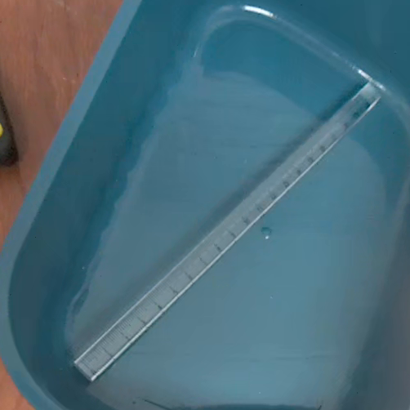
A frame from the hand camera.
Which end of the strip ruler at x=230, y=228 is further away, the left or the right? the right end
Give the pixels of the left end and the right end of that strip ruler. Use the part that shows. x=81, y=373 and x=378, y=87
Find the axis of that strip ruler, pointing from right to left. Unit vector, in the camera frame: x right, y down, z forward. [-0.71, 0.62, -0.32]
